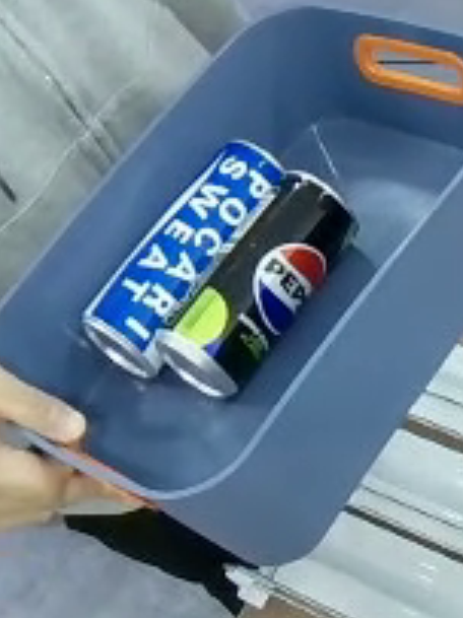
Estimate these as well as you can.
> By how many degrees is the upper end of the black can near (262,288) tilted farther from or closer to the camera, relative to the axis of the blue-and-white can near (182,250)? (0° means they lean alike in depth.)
4 deg closer.
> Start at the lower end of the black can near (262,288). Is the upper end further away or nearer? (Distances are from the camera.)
Further away.
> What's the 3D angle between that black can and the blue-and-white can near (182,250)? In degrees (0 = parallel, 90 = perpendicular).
4 deg.
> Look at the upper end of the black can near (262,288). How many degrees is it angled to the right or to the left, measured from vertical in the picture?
37 deg right.
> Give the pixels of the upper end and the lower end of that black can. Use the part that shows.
(336,194) and (190,385)
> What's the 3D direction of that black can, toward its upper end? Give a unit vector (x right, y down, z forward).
(0.58, -0.76, 0.28)
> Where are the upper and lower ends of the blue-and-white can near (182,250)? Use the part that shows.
(266,152) and (102,350)
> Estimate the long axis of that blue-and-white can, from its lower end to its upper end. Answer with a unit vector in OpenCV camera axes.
(0.58, -0.74, 0.35)
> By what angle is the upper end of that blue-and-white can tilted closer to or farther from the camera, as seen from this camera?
21 deg farther.
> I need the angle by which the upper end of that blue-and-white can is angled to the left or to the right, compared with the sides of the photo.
40 deg right.
